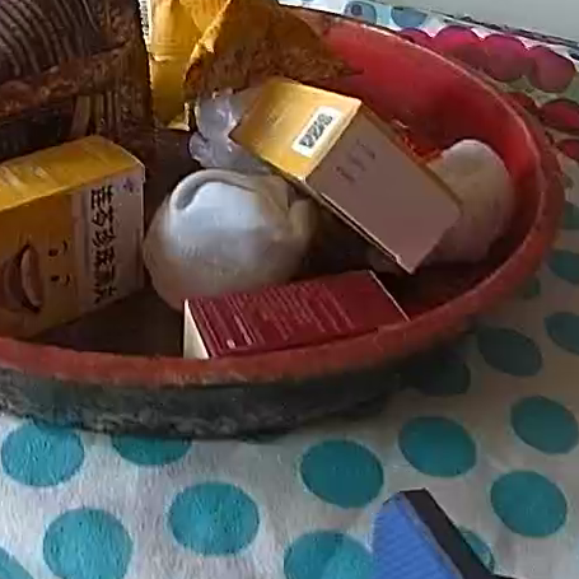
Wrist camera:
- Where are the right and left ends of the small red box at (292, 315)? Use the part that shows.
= (402, 292) and (181, 336)
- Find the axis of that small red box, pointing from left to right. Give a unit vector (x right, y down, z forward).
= (0.91, -0.17, 0.38)
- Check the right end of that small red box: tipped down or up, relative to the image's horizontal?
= up
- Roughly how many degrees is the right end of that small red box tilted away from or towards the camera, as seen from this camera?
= 23° away
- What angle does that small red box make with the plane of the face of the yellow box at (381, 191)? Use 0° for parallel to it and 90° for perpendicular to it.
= 9°
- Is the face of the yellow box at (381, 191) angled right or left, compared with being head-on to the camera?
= right
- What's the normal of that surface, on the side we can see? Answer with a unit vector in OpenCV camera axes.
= (0.28, 0.35, -0.90)
